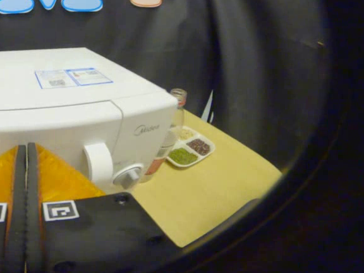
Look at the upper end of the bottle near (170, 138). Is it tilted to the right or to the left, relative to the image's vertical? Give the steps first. Ends: upper (187, 90); lower (144, 183)
Result: right
